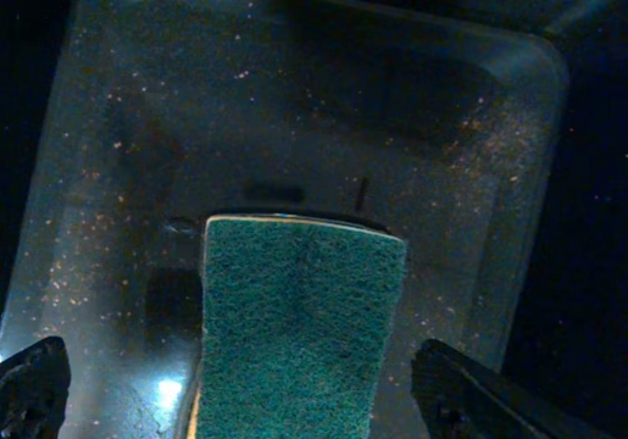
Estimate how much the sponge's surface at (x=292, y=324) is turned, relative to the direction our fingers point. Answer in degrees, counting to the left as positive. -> 3
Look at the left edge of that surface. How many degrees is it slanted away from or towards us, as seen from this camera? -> 5° towards
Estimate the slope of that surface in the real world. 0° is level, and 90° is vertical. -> 2°
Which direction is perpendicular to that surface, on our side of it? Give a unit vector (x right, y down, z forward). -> [0.14, 0.03, -0.99]
